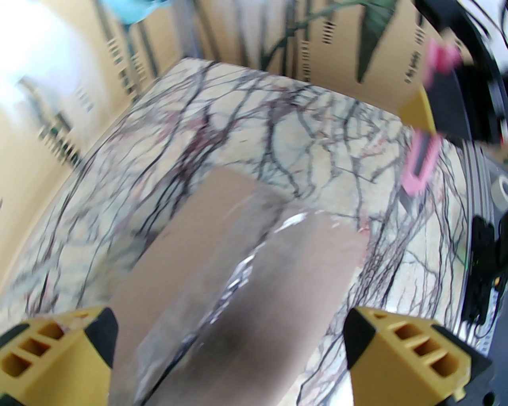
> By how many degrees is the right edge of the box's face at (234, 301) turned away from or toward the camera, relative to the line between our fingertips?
toward by 7 degrees
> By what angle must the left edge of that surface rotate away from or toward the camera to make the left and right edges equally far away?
turn it toward the camera by 4 degrees
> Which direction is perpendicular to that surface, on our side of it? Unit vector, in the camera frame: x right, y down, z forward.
x=-0.01, y=-0.49, z=-0.87
